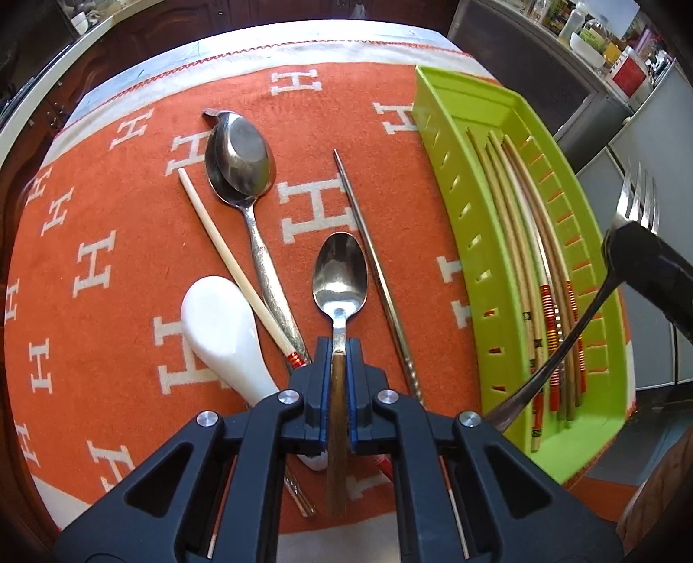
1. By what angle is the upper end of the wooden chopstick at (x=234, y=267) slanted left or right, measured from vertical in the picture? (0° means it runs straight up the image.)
Left by 31 deg
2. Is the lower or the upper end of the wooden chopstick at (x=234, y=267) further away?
The upper end
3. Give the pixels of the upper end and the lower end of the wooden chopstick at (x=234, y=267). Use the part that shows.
(x=179, y=168) and (x=298, y=362)
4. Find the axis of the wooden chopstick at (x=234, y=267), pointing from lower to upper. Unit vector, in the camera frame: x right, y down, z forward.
x=-0.62, y=-0.76, z=0.20
